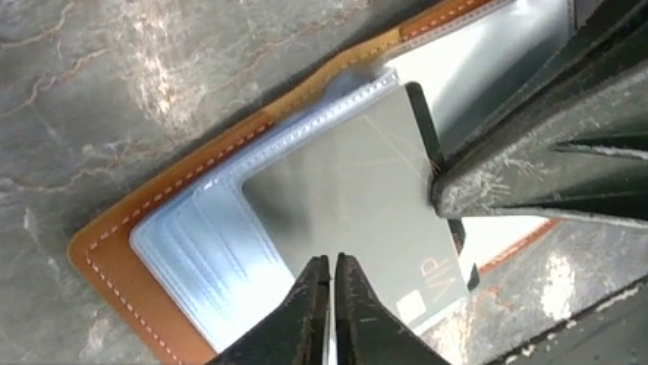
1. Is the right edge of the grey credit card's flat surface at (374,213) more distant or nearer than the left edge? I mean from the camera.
More distant.
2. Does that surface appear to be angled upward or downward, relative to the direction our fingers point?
Up.
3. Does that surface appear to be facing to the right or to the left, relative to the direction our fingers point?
Right.
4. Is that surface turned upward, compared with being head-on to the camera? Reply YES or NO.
NO
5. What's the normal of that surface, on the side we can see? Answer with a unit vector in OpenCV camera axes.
x=0.41, y=0.40, z=-0.82
